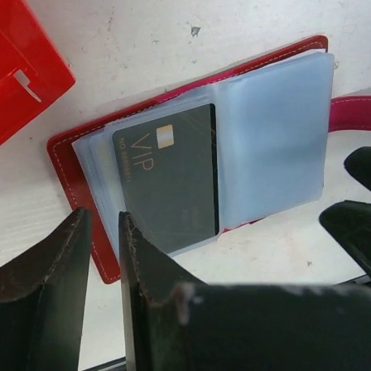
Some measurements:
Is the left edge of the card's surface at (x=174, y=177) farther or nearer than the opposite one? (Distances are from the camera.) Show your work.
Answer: Normal (right, down, forward): x=0.43, y=0.46, z=-0.77
Result: nearer
